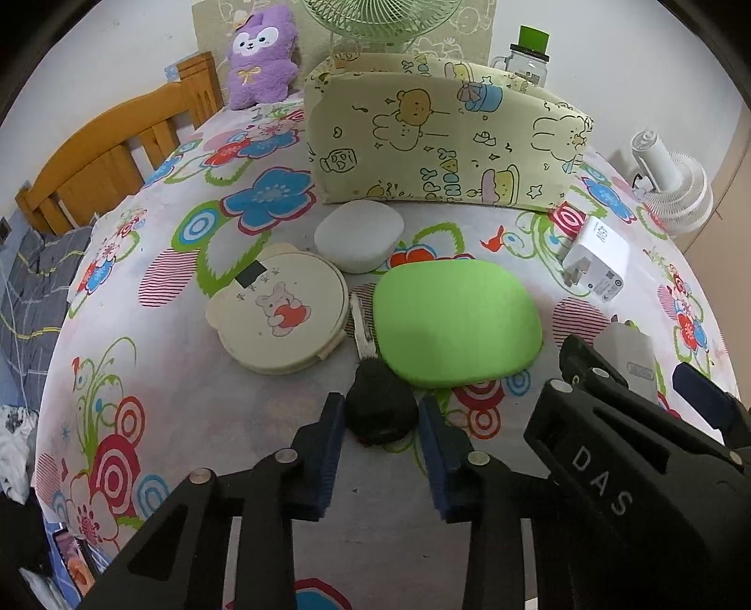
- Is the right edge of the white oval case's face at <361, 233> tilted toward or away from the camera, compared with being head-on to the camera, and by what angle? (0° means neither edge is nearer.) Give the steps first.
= Normal (right, down, forward): (0.01, -0.50, -0.87)
Result: Toward by 2°
